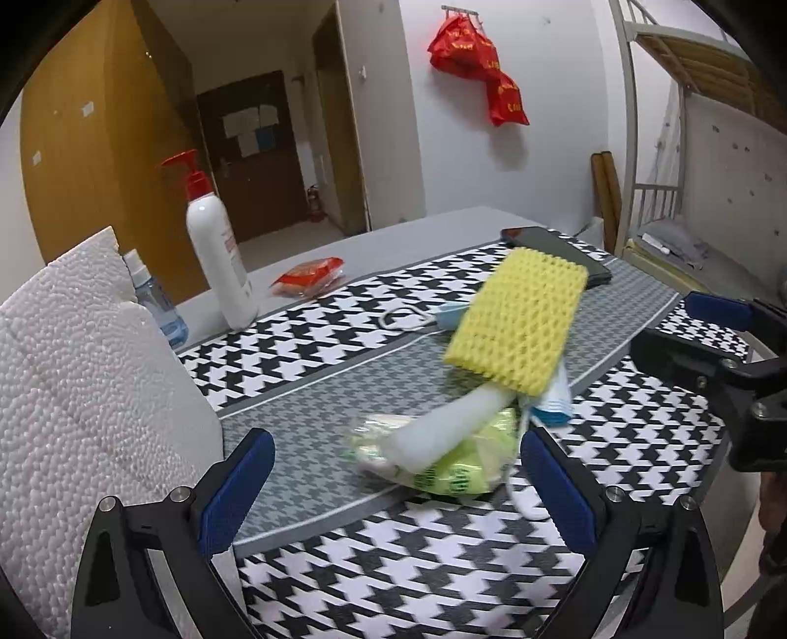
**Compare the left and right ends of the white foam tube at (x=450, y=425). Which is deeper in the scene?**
Right.

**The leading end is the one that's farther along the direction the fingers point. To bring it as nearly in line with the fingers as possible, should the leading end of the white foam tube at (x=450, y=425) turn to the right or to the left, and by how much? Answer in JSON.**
{"turn": "left", "degrees": 47}

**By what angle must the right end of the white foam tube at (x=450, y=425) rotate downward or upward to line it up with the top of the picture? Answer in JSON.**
{"turn": "down", "degrees": 34}

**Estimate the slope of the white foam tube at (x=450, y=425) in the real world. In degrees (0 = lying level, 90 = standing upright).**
20°.

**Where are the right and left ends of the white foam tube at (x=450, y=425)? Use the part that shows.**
(x=509, y=383) and (x=388, y=464)

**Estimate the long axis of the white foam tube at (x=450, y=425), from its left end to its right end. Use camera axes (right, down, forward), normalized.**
(0.73, -0.17, 0.67)

